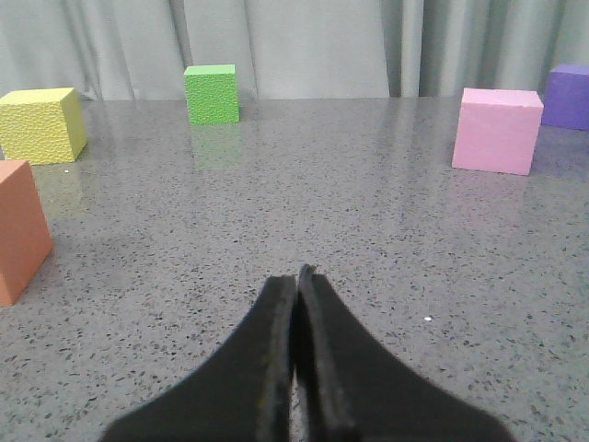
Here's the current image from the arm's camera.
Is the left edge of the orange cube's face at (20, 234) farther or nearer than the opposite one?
Nearer.
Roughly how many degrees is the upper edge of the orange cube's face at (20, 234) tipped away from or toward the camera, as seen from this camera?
Away by 5°.
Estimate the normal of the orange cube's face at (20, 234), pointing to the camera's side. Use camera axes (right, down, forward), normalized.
x=0.99, y=-0.06, z=0.09
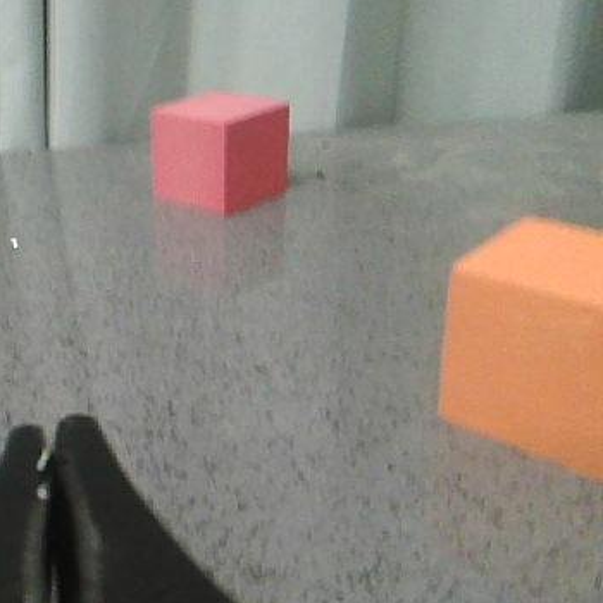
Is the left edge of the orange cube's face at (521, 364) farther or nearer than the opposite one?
Farther.
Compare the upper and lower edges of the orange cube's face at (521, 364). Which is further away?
Lower.
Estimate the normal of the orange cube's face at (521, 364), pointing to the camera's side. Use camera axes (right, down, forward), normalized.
x=-0.57, y=0.36, z=-0.74
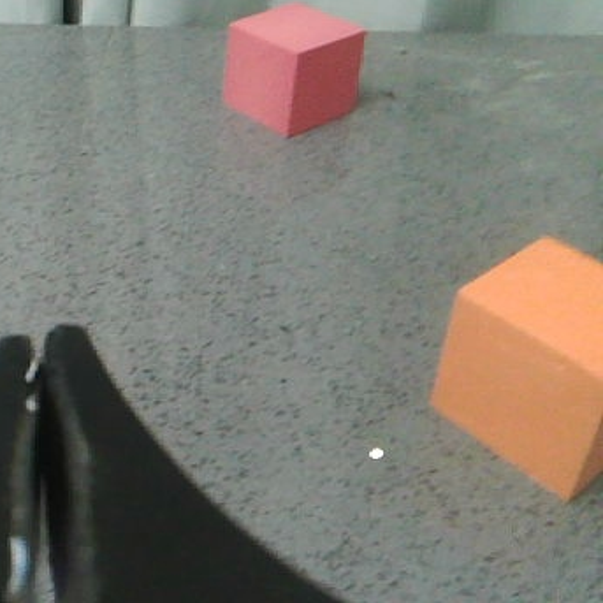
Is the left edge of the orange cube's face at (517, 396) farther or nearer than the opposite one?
Farther.
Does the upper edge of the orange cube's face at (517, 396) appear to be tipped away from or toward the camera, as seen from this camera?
Toward.
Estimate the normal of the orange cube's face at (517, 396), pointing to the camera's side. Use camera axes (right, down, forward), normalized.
x=-0.69, y=0.40, z=-0.61
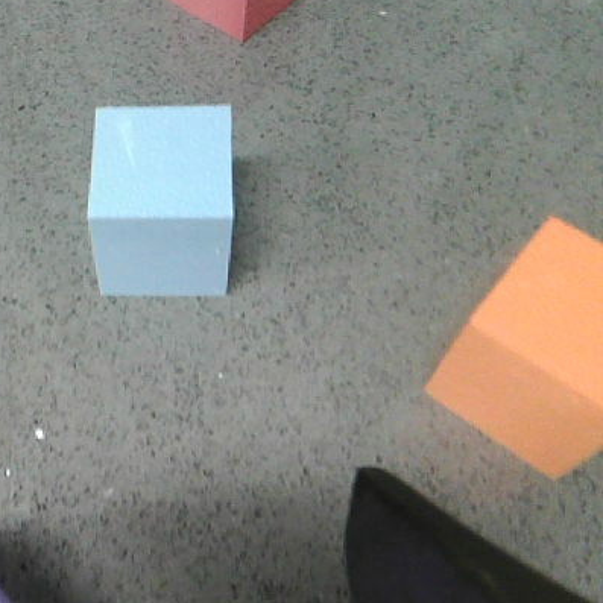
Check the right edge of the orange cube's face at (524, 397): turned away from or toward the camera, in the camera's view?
Toward.
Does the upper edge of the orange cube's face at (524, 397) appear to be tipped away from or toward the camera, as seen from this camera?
Toward.
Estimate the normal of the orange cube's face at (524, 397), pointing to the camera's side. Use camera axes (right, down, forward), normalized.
x=-0.59, y=0.65, z=-0.47
